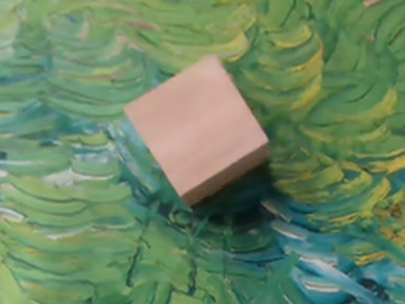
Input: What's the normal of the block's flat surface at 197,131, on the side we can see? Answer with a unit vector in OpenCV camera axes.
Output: [-0.08, -0.20, -0.98]
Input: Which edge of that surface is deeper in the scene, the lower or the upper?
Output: Upper
